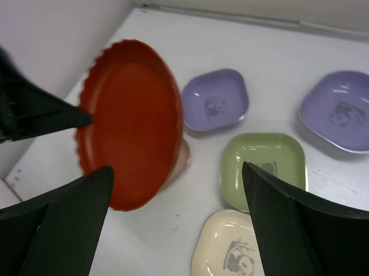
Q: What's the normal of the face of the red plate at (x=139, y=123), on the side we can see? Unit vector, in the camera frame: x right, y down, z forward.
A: [-0.62, -0.03, -0.78]
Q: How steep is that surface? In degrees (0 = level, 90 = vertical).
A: 27 degrees
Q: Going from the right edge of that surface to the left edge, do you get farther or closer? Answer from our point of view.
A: farther
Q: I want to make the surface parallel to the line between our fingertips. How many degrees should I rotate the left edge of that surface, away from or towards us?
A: turn it towards us by 38 degrees
